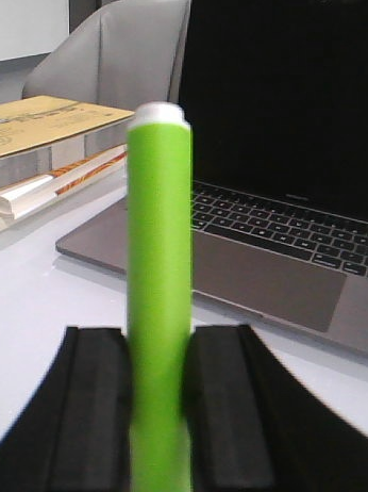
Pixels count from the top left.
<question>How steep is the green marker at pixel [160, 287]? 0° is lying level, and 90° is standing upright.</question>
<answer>61 degrees</answer>
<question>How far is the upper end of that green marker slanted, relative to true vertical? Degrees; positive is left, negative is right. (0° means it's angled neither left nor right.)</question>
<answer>2</answer>
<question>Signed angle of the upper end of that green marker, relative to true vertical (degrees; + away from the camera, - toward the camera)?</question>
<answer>29</answer>
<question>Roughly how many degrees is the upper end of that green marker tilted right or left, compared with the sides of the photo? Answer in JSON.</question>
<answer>{"direction": "right", "degrees": 1}</answer>
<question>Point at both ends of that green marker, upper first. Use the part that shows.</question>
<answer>[164, 102] and [155, 491]</answer>
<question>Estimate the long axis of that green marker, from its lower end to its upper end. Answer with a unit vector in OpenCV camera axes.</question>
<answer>(0.02, -1.00, -0.02)</answer>
